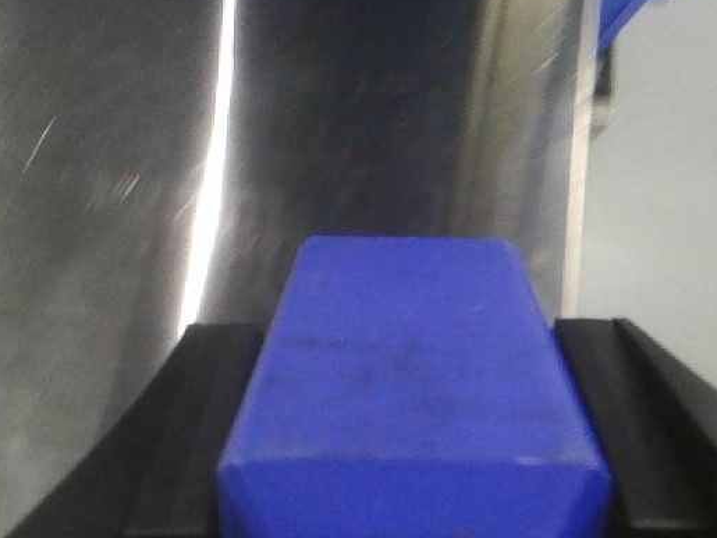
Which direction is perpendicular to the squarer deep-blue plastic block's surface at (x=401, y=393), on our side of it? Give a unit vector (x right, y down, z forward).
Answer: [-0.01, -0.92, -0.40]
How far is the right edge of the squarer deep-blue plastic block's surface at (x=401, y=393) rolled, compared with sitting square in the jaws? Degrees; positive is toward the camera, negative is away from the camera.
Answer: 0
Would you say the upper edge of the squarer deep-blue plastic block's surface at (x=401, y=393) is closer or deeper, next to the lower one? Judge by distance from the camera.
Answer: deeper
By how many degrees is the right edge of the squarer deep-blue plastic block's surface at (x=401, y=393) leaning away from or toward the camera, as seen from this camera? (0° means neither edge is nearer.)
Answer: away by 1°
